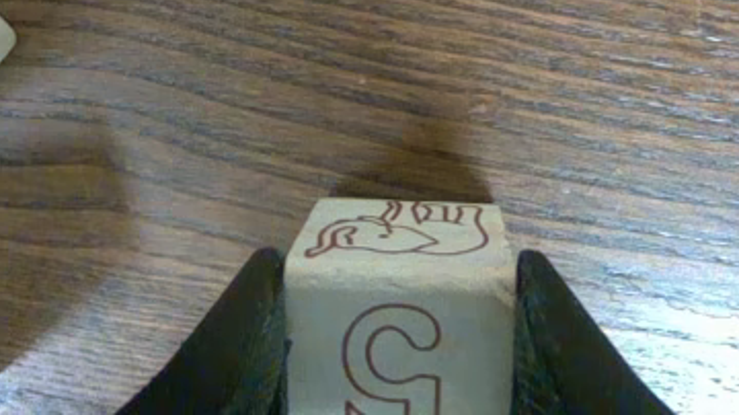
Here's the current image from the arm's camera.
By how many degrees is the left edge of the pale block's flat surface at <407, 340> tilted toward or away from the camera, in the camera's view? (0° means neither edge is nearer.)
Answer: Away by 1 degree
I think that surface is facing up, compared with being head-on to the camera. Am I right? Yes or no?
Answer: No
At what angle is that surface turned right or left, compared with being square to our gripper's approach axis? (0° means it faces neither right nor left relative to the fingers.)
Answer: Left by 2 degrees
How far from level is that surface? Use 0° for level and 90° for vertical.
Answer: 1 degree
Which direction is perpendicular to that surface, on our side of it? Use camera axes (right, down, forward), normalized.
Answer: (-0.07, 0.30, -0.95)
